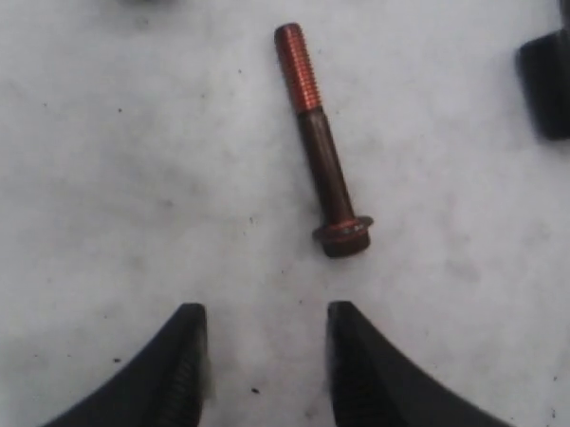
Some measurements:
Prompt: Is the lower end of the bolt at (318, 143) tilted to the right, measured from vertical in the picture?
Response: yep

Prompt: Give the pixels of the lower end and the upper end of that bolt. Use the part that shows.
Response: (350, 255) and (284, 25)

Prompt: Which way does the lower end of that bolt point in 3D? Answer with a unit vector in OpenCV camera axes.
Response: (0.28, 0.96, 0.08)

